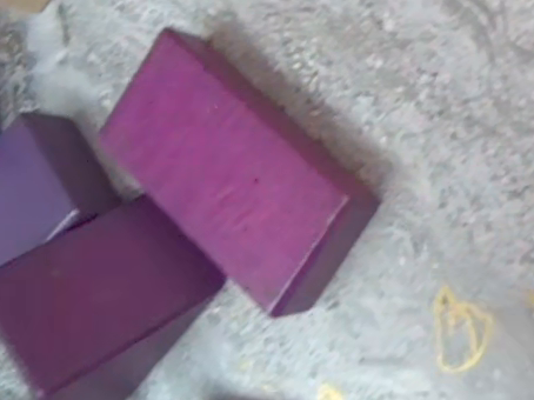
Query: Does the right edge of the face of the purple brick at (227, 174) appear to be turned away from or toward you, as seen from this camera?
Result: Toward me.
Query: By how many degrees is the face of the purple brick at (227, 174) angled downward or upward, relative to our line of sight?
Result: Upward by 4°.
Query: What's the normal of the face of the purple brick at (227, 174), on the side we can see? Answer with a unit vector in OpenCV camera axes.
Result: [-0.56, -0.04, -0.83]
